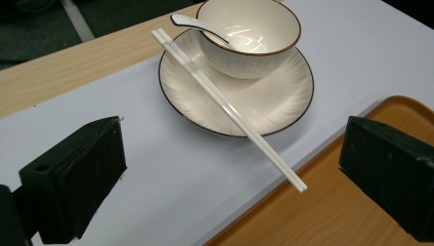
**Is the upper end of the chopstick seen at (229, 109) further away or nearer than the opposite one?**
further away

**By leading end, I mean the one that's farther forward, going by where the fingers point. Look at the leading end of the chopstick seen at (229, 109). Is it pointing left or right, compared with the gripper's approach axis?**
left

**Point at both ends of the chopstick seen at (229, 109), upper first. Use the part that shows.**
(154, 28) and (304, 190)

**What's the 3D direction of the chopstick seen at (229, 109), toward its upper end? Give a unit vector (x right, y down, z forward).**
[-0.61, -0.71, 0.36]

